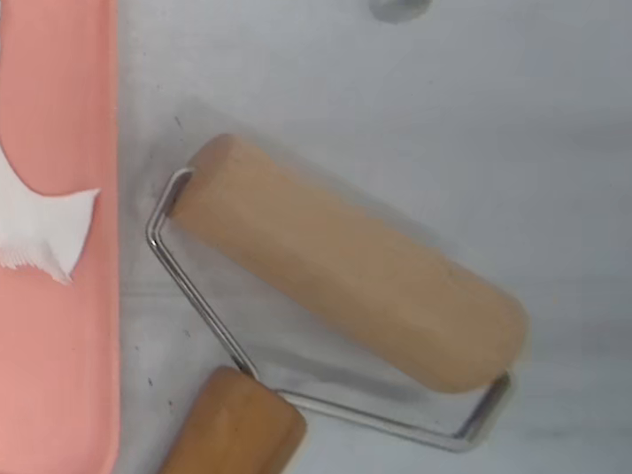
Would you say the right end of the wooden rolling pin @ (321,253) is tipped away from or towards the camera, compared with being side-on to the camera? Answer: away from the camera
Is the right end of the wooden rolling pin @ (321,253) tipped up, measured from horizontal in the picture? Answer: no
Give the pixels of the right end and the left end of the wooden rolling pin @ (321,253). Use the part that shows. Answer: (503,372) and (188,164)
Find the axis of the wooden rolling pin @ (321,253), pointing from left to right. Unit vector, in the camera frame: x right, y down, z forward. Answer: [0.75, 0.56, 0.36]
